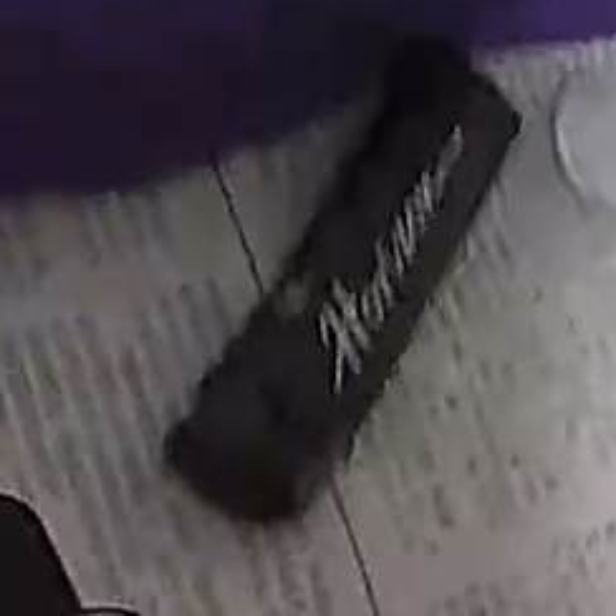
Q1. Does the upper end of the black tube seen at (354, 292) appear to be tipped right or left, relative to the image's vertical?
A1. Right.

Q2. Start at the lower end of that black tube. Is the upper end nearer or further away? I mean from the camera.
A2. Further away.

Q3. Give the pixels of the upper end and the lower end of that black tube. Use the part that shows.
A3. (475, 64) and (219, 512)

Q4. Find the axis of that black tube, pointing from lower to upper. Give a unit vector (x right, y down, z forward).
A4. x=0.44, y=-0.72, z=0.54

